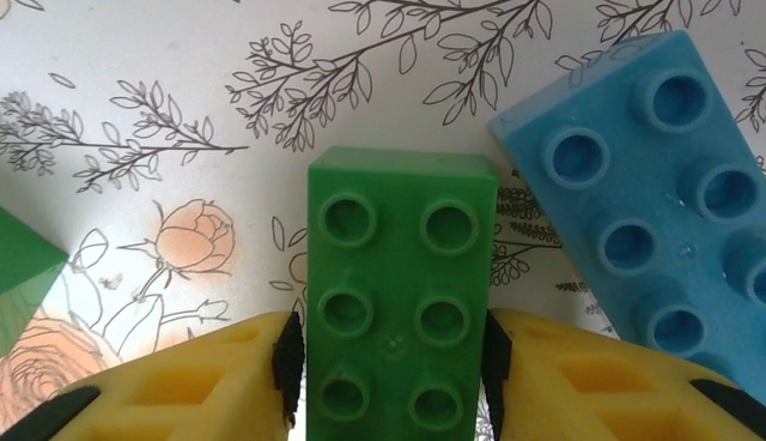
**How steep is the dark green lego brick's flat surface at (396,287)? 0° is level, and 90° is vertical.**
2°

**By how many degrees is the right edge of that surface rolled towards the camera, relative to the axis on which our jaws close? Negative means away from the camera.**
3

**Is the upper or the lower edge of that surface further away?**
The lower edge

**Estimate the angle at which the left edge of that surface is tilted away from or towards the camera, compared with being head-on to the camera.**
Away from the camera by 2°

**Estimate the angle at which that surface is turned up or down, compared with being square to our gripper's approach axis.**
Up by 16°

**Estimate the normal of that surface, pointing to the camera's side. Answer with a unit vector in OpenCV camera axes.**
(-0.06, 0.30, -0.95)

